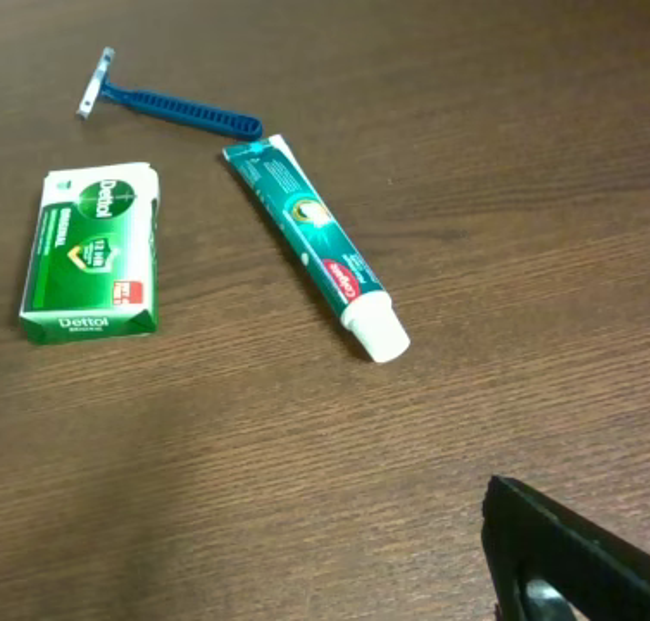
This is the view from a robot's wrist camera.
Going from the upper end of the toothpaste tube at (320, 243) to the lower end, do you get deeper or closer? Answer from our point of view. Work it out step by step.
Ends: lower (397, 355); upper (244, 133)
Axis, upper to lower (right, down, forward): (0.45, 0.73, -0.51)
Result: Closer.

